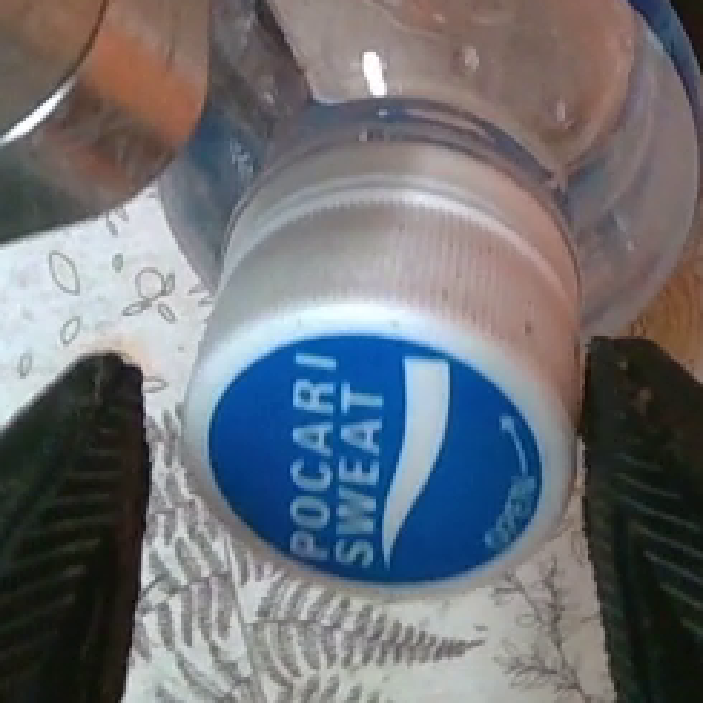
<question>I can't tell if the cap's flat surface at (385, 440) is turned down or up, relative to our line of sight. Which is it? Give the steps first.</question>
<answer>Normal (right, down, forward): [-0.08, 0.54, -0.84]
Result: down</answer>
